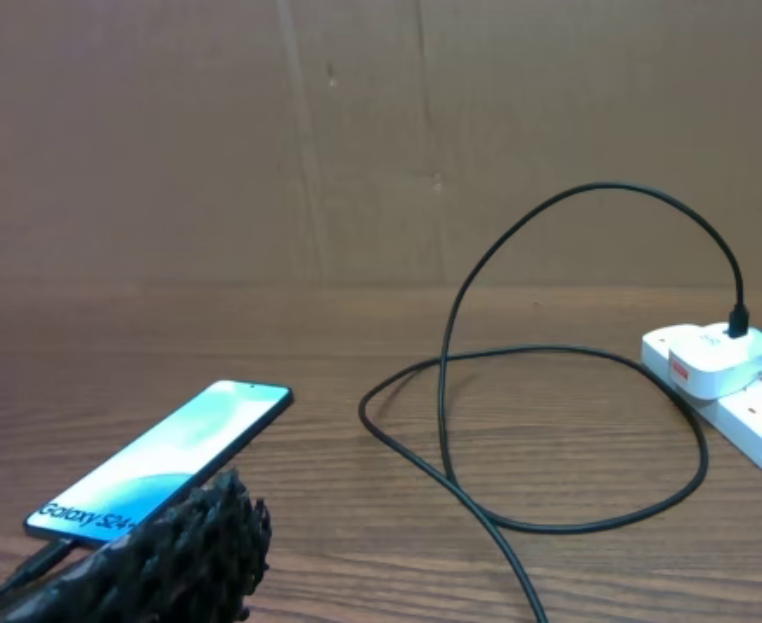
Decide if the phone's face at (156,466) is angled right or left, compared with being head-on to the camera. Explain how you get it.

Normal (right, down, forward): [-0.17, -0.90, -0.41]
Result: left

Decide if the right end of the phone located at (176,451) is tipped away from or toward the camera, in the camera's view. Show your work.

Ends: right (278,375); left (45,549)
Axis, left to right (right, down, forward): [0.53, -0.43, 0.73]
Result: away from the camera

